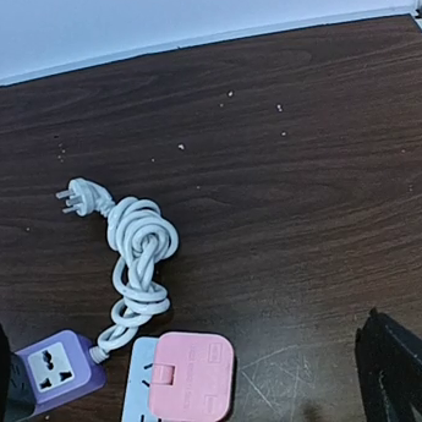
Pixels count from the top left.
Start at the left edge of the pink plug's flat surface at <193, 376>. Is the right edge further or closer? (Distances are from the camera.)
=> closer
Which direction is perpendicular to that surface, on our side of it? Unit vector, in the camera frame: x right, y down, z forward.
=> (-0.17, -0.48, -0.86)
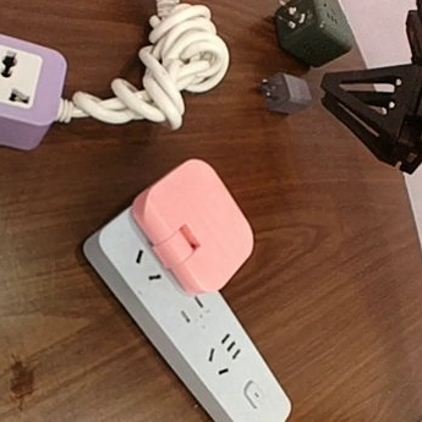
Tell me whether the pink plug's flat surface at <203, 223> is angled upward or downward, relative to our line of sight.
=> upward
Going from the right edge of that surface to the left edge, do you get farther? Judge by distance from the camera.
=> no
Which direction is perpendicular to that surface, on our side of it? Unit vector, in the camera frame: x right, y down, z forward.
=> (0.63, -0.25, -0.74)
